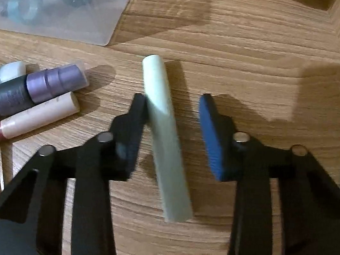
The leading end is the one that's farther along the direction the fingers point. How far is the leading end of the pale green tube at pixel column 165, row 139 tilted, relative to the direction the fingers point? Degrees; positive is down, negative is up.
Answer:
-42
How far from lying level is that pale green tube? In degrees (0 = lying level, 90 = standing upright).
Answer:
2°
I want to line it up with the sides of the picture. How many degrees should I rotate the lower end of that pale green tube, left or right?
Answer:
turn it 10° left
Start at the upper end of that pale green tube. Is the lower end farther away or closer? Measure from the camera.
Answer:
closer
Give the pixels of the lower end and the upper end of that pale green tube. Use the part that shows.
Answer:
column 180, row 221 and column 152, row 55
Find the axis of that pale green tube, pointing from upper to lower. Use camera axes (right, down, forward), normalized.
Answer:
[0.16, 0.97, -0.19]
